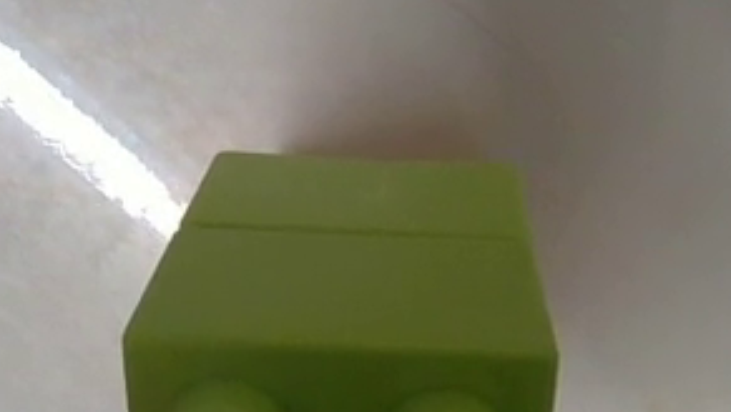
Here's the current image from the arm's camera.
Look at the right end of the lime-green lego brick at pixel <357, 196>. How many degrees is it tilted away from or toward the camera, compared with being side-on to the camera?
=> 3° toward
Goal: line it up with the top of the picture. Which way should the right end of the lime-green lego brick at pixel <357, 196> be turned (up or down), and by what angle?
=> Turn it 3° up
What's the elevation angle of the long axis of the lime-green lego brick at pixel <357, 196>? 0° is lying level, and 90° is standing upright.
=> 3°
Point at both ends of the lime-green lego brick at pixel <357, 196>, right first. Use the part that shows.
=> <530, 205> and <186, 186>
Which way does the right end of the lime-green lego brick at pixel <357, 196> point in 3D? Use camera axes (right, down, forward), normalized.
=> [1.00, 0.06, -0.04]
